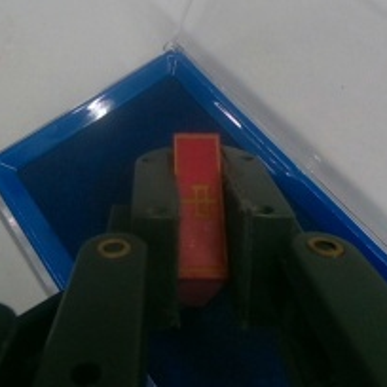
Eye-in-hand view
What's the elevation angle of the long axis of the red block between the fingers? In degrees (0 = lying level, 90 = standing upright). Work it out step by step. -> Ends: upper (197, 132); lower (206, 304)
Axis, lower to upper (right, down, forward): (-0.04, -0.91, 0.40)
Up: (0.06, -0.37, -0.93)
Result: 2 degrees.
